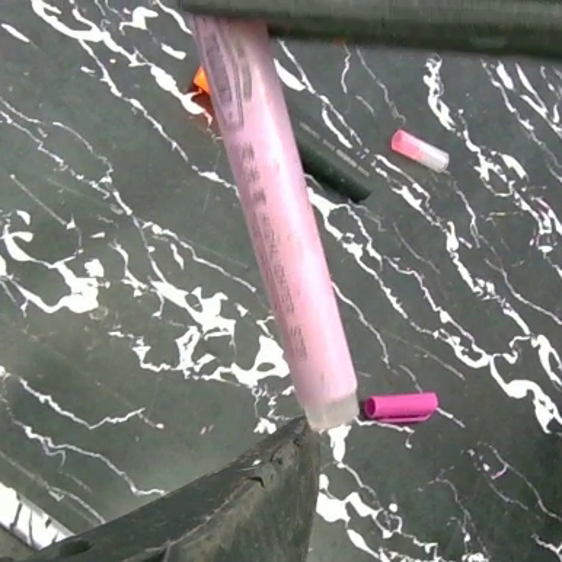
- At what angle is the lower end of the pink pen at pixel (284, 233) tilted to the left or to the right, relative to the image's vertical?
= 16° to the right.
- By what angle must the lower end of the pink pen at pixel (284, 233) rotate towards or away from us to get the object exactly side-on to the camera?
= Turn it 6° towards us.
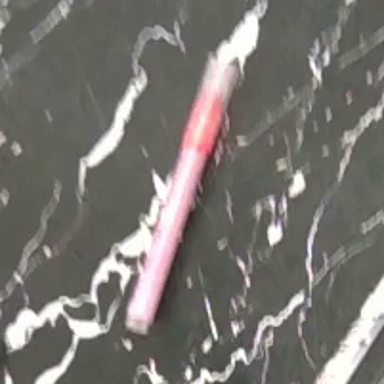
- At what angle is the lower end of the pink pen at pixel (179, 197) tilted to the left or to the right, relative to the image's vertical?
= 18° to the left.
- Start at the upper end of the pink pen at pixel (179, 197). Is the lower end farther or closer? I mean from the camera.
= Closer.
